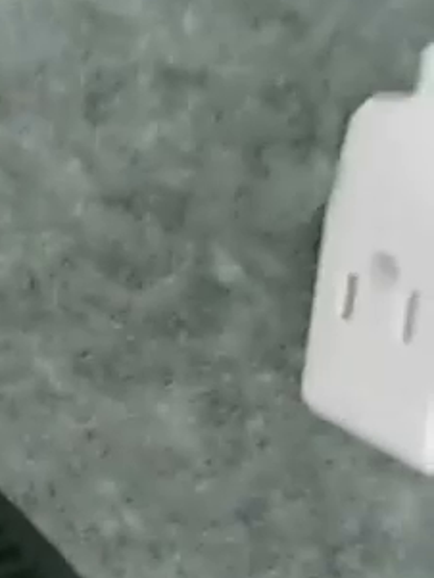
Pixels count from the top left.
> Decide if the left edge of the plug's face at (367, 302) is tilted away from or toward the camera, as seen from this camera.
away from the camera
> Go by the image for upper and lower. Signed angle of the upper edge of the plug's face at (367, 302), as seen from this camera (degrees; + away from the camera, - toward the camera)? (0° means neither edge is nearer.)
3
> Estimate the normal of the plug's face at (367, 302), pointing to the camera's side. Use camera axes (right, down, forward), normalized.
[-0.87, -0.03, -0.49]
